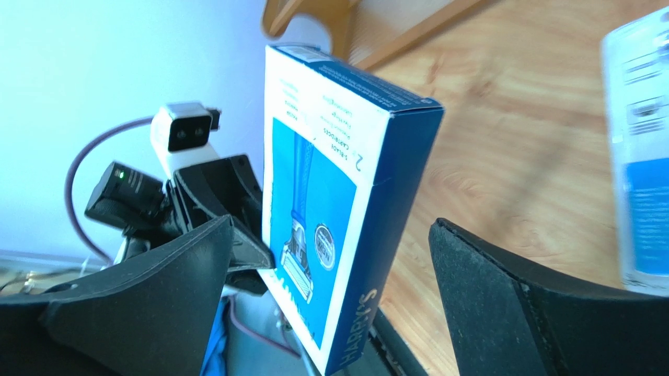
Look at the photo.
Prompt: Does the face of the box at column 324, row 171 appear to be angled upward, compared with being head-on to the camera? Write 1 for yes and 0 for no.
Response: 0

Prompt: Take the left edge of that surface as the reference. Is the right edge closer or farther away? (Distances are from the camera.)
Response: closer

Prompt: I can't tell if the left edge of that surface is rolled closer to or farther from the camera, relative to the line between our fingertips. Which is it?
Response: farther

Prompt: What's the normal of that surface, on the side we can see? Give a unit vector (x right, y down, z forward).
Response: [-0.82, 0.25, -0.51]

